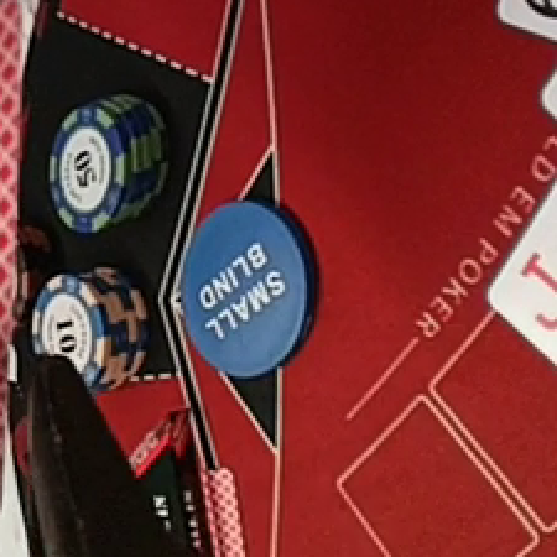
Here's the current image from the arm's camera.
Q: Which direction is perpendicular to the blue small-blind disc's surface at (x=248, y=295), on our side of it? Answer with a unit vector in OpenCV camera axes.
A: x=-0.65, y=0.06, z=-0.75
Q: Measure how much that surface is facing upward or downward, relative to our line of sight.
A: down by 6°
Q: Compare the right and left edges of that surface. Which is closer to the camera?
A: right
